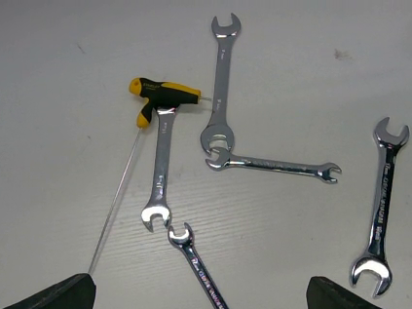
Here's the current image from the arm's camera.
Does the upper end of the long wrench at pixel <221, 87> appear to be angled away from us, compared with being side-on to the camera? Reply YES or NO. YES
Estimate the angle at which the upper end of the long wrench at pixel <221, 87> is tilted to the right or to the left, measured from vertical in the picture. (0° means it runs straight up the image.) 4° to the right.
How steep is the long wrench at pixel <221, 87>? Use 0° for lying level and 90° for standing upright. 0°.
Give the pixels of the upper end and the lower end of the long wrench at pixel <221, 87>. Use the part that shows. <227, 12> and <216, 153>
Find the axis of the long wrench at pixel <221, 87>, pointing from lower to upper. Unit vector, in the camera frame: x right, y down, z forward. [0.08, -0.90, 0.43]
